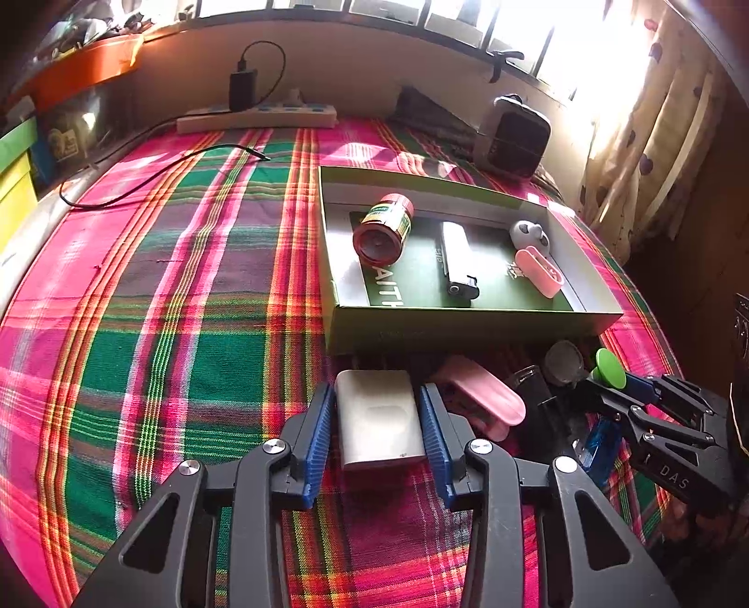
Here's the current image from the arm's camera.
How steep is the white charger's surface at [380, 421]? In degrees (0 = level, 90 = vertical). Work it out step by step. Normal (right, down, forward): [0.17, -0.68, -0.72]
Up: [0.21, -0.64, -0.74]
Result: 4 deg.
